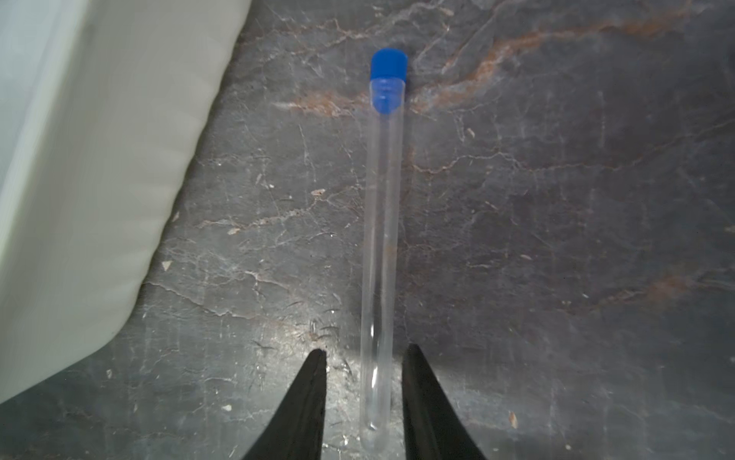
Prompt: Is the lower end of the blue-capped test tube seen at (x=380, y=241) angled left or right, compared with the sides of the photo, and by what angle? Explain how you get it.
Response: Ends: lower (x=372, y=452); upper (x=387, y=48)
Result: left by 2°

